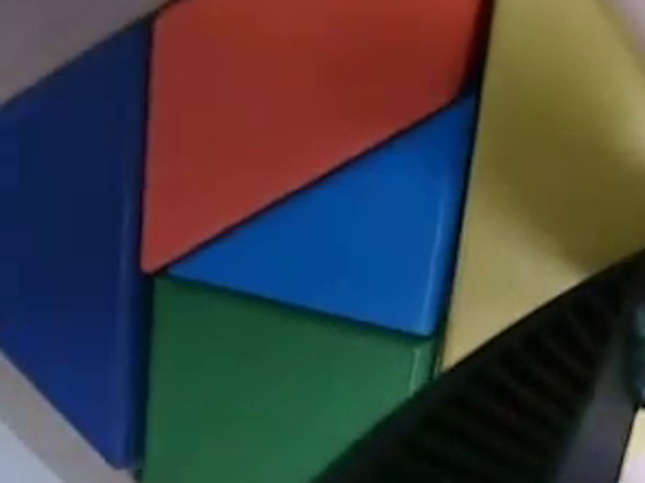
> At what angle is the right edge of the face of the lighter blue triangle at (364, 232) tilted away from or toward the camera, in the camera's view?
toward by 23°
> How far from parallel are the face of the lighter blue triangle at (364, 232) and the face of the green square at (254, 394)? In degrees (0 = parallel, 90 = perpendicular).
3°
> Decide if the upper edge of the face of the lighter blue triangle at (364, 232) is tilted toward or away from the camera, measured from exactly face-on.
toward
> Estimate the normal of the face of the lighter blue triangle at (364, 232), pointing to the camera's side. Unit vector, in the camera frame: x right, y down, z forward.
x=-0.38, y=0.47, z=-0.80
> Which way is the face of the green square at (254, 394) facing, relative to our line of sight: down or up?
down
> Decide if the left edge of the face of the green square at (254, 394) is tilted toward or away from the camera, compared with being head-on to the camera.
away
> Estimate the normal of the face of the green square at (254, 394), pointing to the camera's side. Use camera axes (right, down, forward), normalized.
x=-0.38, y=0.51, z=-0.77
